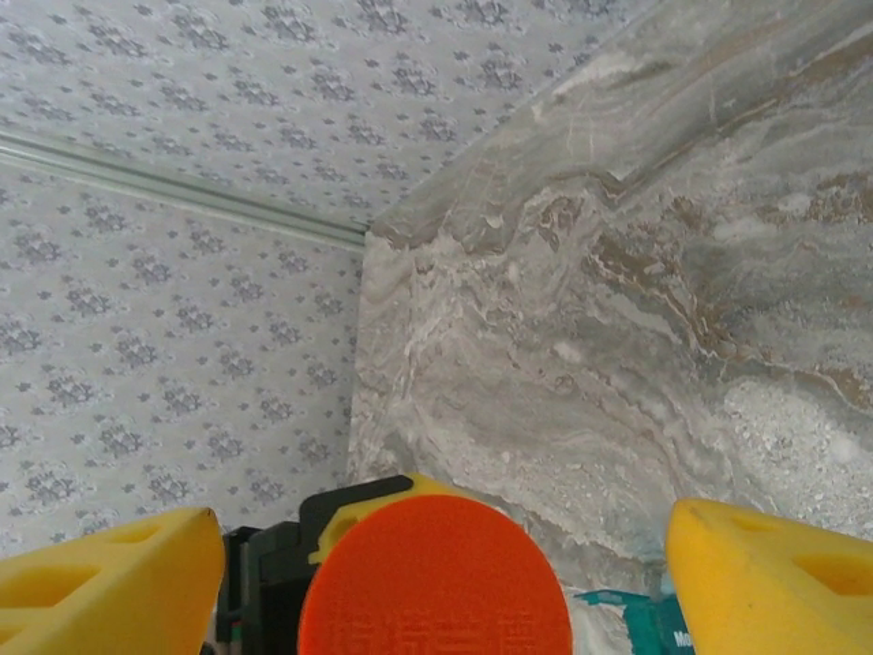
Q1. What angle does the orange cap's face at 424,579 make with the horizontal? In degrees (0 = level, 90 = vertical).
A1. 65°

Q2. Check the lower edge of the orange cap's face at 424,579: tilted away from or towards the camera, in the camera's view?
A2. Towards the camera

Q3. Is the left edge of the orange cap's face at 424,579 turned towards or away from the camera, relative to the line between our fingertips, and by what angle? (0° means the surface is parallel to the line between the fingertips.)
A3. 6° towards the camera

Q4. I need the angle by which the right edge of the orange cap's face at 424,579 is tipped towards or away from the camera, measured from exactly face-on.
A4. 4° away from the camera

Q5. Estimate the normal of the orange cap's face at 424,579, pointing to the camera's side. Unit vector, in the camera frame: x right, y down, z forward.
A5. [0.08, -0.62, -0.78]

